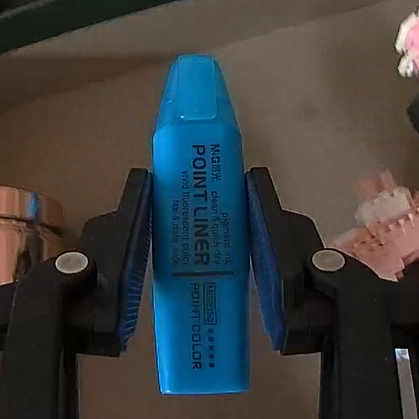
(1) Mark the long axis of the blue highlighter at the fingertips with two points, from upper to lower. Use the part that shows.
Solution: (x=190, y=55) and (x=210, y=395)
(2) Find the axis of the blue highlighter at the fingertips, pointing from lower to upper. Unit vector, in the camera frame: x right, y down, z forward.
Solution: x=-0.07, y=-0.98, z=0.19
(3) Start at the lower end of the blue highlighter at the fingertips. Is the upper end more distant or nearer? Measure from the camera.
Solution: more distant
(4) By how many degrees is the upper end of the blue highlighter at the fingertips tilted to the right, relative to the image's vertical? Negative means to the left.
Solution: -4
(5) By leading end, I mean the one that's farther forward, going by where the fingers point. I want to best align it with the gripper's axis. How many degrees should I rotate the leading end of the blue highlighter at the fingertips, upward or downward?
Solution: turn it down by 45°
